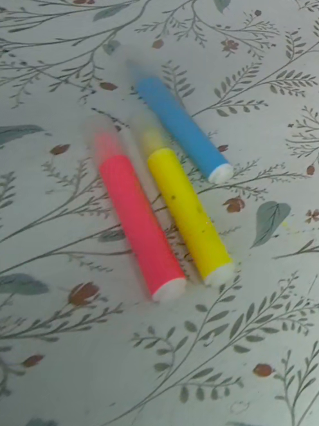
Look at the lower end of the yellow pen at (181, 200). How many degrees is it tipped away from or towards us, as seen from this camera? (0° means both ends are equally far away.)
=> towards us by 33 deg
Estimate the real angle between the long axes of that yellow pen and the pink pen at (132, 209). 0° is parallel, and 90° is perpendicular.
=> 3 deg
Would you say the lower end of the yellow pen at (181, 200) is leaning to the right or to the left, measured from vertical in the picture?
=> to the right
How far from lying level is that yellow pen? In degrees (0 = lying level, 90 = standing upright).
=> 0 deg
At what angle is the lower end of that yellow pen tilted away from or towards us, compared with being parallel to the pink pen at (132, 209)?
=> away from us by 3 deg
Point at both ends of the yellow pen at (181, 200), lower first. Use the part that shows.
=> (223, 284) and (139, 113)
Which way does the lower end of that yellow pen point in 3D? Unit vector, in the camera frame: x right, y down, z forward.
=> [0.35, 0.77, -0.53]
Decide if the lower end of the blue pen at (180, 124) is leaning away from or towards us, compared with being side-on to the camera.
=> towards us
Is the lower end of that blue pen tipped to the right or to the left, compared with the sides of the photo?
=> to the right
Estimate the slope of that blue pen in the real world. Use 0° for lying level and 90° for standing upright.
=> 1 deg
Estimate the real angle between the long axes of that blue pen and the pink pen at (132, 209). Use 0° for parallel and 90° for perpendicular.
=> 9 deg
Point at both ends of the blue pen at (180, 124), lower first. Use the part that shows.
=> (227, 181) and (129, 62)
